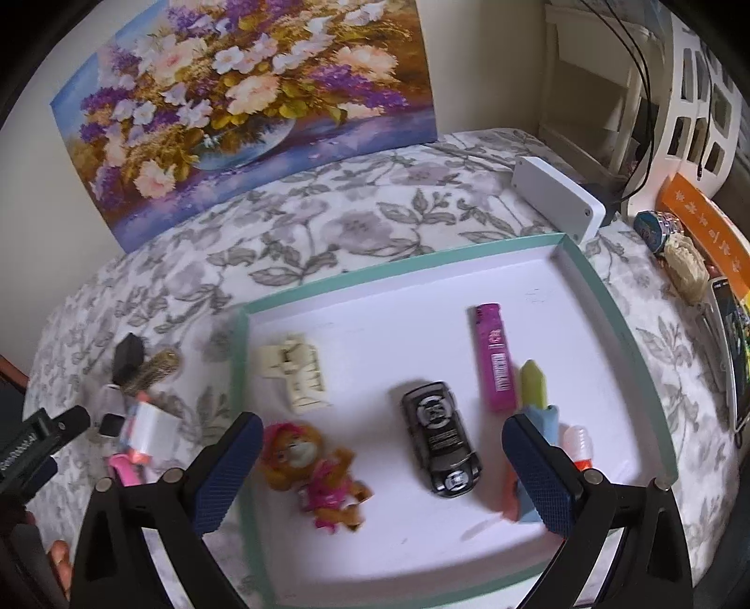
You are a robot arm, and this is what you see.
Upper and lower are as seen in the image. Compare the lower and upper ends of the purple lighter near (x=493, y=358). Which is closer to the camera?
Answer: the lower end
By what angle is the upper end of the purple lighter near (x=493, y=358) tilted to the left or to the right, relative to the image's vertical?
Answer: to the left by 7 degrees
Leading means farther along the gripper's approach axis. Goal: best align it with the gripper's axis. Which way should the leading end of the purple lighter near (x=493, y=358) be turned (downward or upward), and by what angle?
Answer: turn it downward by 48 degrees
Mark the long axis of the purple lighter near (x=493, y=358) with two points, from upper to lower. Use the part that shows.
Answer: (x=486, y=303) and (x=499, y=413)
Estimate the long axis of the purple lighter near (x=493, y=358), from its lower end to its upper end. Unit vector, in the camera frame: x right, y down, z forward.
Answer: x=0.05, y=-0.84, z=0.54
